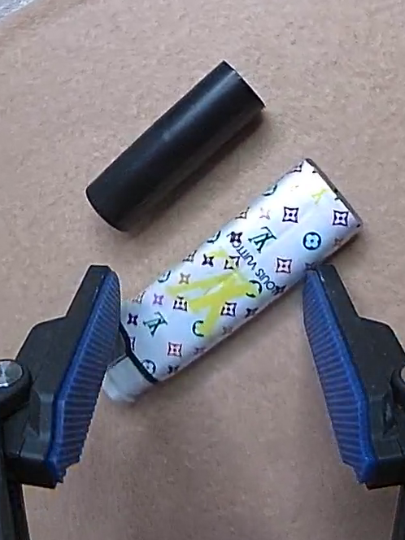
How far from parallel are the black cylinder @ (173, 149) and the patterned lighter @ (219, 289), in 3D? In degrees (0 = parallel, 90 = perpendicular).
1 degree.
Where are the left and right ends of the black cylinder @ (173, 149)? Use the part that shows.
(100, 215) and (246, 82)
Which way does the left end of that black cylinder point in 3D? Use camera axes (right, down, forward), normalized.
(-0.74, 0.63, 0.25)
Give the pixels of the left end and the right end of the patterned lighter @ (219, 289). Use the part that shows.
(99, 385) and (334, 187)
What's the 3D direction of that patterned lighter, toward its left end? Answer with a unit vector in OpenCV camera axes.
(-0.73, 0.64, 0.24)
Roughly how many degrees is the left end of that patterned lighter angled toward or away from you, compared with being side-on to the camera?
15 degrees away from me.
